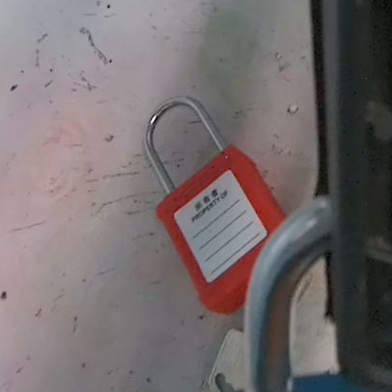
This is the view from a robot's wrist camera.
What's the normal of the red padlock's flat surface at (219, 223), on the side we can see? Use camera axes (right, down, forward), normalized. x=-0.46, y=-0.26, z=-0.85
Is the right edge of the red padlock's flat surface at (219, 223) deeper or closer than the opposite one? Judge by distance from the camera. closer
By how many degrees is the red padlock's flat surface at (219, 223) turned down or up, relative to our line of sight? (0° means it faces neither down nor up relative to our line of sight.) up by 14°
